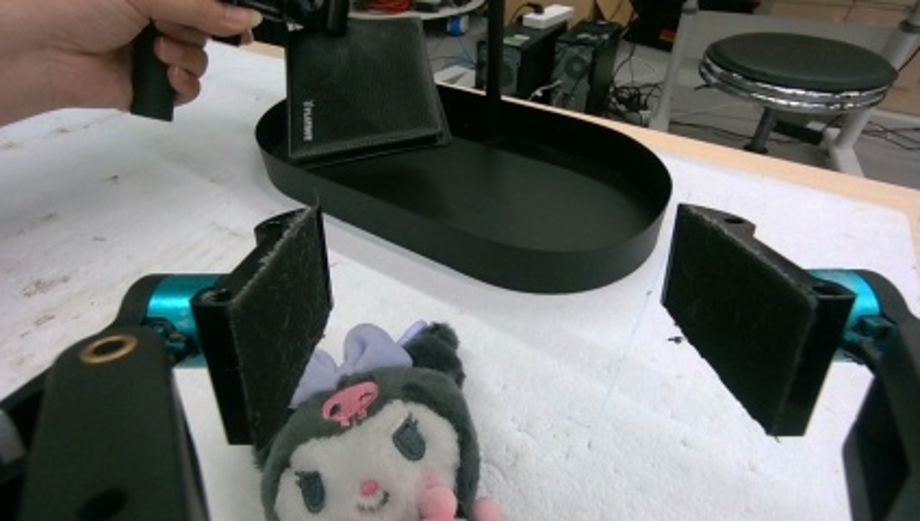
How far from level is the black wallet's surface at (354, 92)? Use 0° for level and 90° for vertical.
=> 30°
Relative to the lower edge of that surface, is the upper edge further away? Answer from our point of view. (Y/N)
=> Y
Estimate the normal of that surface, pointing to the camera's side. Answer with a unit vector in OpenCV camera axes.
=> [0.01, -0.32, -0.95]
